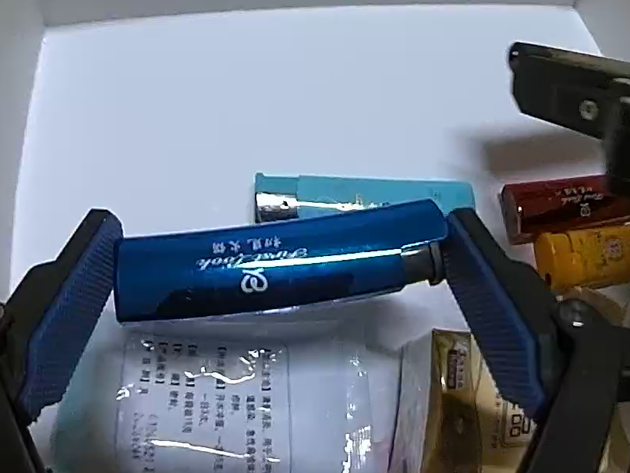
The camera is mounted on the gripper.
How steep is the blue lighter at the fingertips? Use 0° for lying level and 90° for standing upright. 4 degrees
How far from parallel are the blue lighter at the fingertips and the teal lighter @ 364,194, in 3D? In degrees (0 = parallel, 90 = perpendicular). 8 degrees
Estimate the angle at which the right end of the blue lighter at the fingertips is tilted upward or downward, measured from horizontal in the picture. Upward by 8 degrees
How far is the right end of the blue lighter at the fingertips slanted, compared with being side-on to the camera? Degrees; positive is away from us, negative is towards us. 4
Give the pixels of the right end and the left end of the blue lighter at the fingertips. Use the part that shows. 453,233 and 112,283
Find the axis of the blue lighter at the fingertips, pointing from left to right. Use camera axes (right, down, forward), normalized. (0.98, -0.16, 0.13)
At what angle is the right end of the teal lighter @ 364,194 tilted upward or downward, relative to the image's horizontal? Upward by 2 degrees
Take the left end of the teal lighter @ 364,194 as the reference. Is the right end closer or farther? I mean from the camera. Farther
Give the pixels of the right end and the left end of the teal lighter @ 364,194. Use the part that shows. 475,188 and 252,197
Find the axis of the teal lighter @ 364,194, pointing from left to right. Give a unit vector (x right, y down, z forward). (0.98, -0.03, 0.17)
